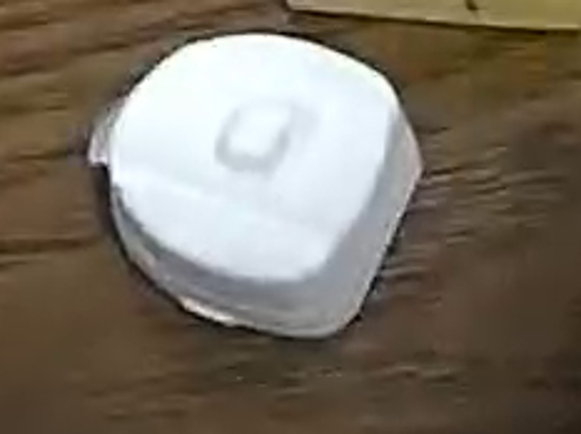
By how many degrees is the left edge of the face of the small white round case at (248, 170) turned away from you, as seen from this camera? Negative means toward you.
0
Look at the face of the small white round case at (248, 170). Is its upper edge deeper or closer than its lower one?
deeper
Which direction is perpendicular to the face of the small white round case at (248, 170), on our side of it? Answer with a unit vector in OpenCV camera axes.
[0.01, -0.53, -0.85]
